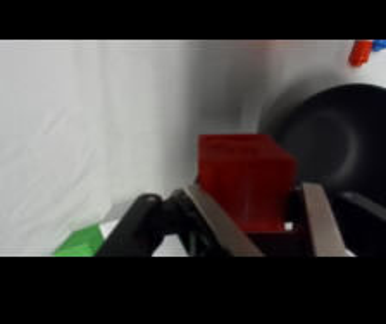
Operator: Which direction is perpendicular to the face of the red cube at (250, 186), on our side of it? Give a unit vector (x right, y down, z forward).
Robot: x=0.02, y=0.30, z=-0.95
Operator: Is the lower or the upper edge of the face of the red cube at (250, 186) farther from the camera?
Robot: the lower edge
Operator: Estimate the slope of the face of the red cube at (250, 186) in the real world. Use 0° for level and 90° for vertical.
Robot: 4 degrees
